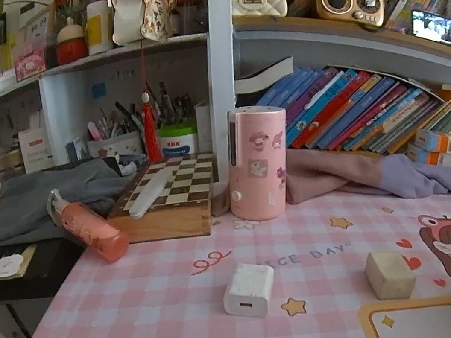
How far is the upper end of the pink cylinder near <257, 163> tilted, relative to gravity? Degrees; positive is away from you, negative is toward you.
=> 1
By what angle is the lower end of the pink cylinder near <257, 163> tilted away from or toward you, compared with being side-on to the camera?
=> 17° away from me
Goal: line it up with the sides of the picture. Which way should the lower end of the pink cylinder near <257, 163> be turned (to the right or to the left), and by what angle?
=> turn it 1° to the right
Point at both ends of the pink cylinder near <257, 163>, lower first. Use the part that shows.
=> <257, 220> and <258, 106>
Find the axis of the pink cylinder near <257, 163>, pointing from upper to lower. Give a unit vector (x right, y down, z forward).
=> (0.04, 0.95, 0.30)
